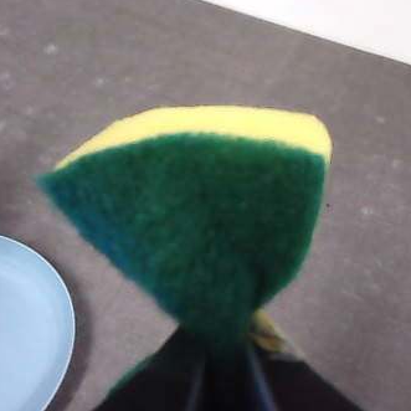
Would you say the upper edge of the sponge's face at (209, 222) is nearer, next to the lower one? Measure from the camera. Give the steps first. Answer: Normal (right, down, forward): (0.04, 0.21, -0.98)
Result: Yep.
